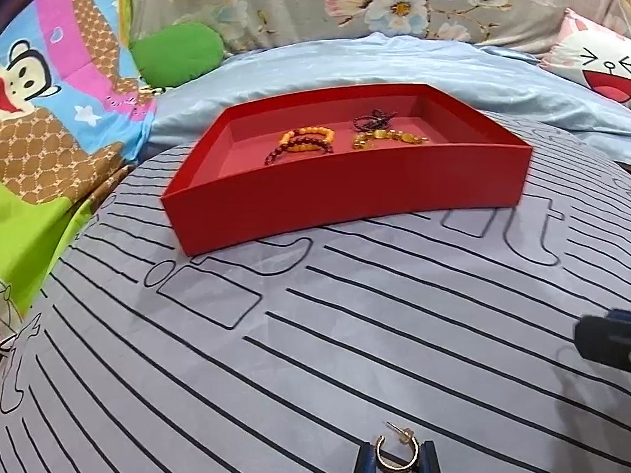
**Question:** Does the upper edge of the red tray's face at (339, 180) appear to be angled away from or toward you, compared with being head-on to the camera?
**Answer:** toward me

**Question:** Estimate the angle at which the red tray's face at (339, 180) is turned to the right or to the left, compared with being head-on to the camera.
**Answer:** to the right by 8°

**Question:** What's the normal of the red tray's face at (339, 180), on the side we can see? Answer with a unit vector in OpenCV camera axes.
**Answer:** (0.09, 0.60, -0.80)

